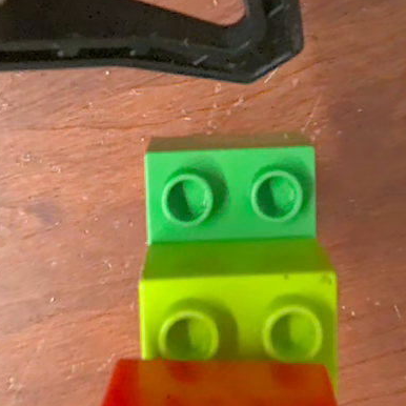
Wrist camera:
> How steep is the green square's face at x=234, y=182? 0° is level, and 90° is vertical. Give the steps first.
Normal (right, down, forward): [-0.05, 0.25, -0.97]
Up: [0.01, 0.23, -0.97]
Result: 4 deg.
